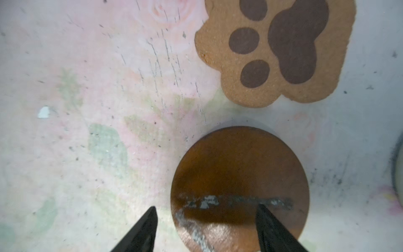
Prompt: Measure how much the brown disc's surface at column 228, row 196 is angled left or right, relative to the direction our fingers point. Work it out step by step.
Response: Normal (right, down, forward): [-0.04, -0.05, -1.00]
Fingers: [0.02, -0.42, 0.91]
Result: Left by 2°.

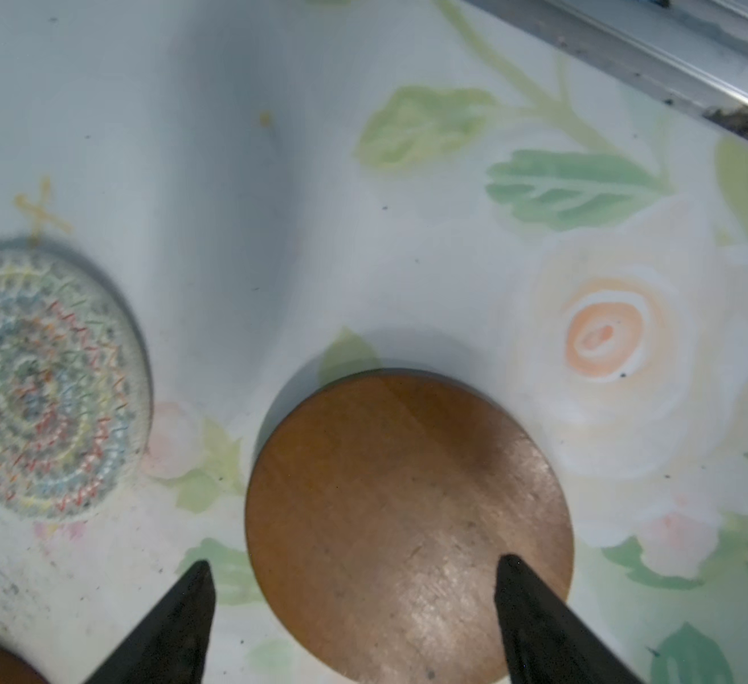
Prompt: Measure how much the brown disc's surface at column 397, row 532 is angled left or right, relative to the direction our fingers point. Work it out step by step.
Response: Normal (right, down, forward): [-0.12, 0.13, -0.98]
Fingers: [-0.06, -0.42, 0.91]
Result: Left by 11°.

